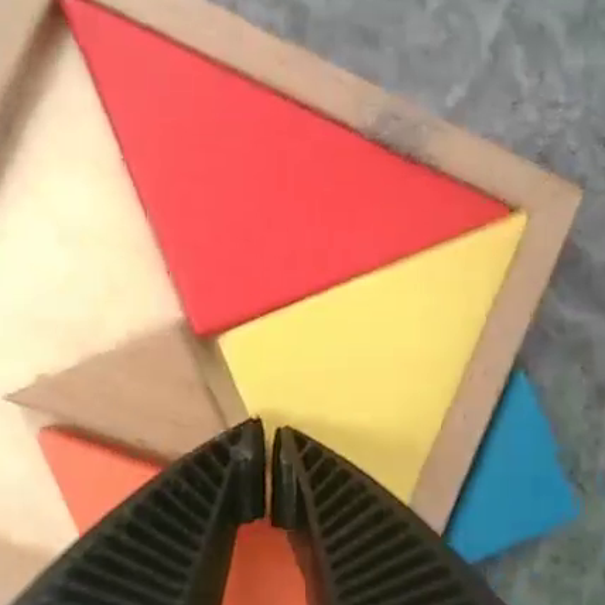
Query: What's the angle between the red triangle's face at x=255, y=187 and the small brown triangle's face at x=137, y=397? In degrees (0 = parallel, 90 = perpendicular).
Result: 1°
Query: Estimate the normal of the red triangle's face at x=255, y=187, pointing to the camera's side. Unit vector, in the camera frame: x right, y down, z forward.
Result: x=0.15, y=-0.04, z=-0.99
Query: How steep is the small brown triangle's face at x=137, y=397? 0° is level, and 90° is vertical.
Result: 1°
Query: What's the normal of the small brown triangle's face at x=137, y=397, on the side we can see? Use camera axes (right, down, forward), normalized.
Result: x=0.14, y=-0.03, z=-0.99
